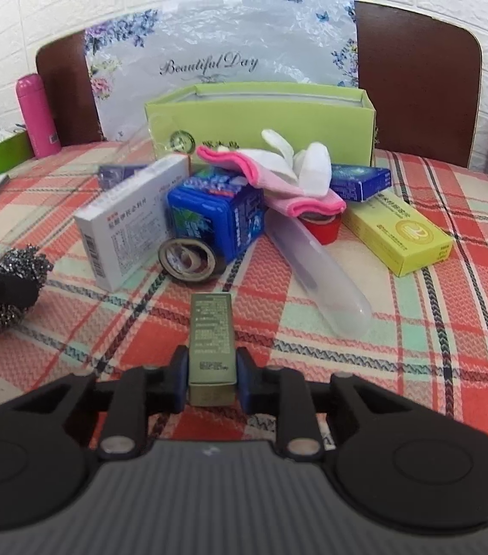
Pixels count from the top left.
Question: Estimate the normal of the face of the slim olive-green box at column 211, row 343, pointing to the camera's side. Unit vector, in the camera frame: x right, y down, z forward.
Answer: [-0.01, -0.83, -0.56]

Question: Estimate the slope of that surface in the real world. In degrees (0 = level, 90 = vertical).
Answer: 7 degrees

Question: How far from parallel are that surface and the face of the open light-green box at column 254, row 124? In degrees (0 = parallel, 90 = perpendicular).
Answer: 80 degrees

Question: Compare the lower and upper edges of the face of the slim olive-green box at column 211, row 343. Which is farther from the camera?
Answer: Upper

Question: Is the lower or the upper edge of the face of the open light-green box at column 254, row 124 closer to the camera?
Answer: Upper

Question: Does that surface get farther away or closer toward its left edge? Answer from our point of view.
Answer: Farther away

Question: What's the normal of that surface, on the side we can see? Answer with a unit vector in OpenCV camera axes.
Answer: [-0.29, 0.67, -0.68]

